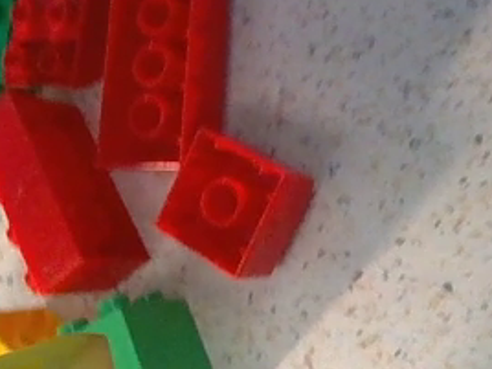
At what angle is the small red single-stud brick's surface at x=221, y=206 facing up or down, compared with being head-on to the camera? 5 degrees up
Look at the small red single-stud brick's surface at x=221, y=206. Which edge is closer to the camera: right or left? Right
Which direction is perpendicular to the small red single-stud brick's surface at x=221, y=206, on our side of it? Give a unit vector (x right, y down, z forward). [-0.42, -0.11, -0.90]
